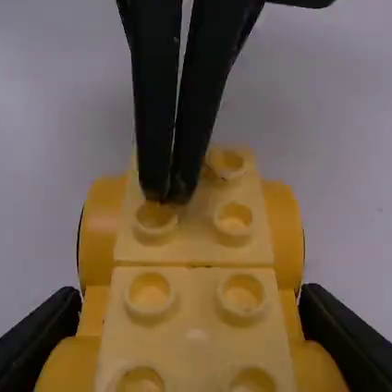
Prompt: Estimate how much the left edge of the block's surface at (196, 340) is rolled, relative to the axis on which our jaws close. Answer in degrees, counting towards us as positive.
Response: 0

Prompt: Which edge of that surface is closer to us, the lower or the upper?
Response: lower

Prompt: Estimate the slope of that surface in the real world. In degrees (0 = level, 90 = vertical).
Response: 3 deg

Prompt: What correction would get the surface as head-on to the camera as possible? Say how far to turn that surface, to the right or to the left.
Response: 0 deg

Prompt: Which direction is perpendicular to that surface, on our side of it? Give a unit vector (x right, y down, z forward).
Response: [0.00, -0.64, -0.77]

